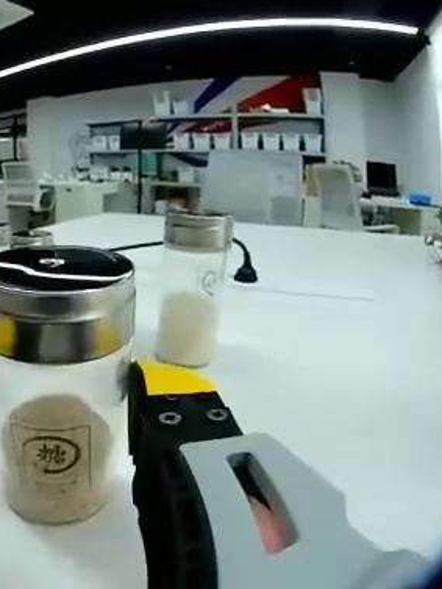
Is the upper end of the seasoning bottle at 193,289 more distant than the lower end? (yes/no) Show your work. Ends: upper 199,212; lower 183,366
Axis, lower to upper (right, down, forward): [0.10, -0.94, -0.33]
Result: No.
